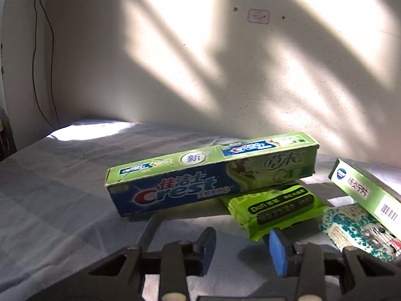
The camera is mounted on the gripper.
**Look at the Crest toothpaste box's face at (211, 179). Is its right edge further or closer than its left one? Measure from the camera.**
Further.

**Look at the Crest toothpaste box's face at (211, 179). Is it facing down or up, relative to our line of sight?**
Down.

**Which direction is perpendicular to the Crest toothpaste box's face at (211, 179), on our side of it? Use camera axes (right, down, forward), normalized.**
x=0.15, y=0.45, z=-0.88

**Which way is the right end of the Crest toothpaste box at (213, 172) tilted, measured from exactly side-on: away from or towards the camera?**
Away from the camera.

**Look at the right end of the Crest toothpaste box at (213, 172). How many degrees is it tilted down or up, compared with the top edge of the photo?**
12 deg up.

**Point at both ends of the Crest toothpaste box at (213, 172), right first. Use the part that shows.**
(320, 150) and (107, 196)

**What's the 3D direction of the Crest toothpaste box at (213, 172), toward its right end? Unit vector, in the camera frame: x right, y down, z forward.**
x=0.98, y=-0.19, z=0.08

